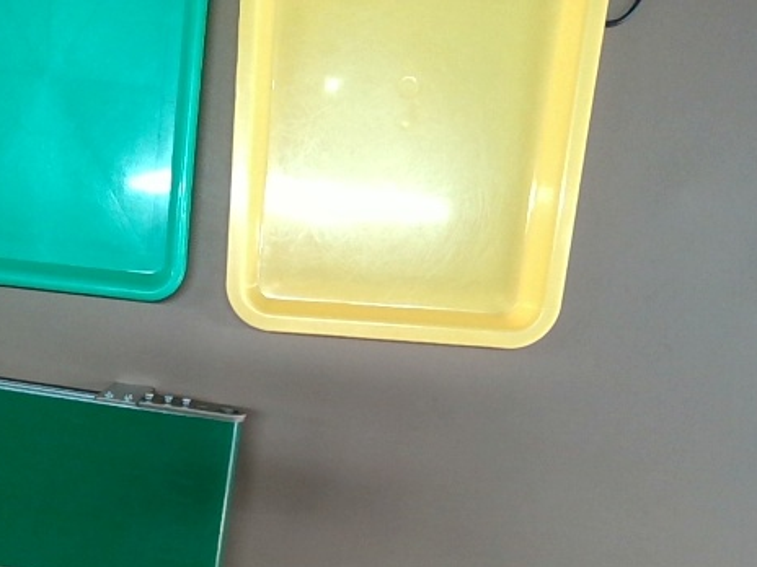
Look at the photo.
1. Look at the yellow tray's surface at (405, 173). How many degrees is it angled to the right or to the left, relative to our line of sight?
right by 9°
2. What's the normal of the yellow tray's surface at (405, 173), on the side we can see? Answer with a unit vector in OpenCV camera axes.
(0.12, 0.03, -0.99)
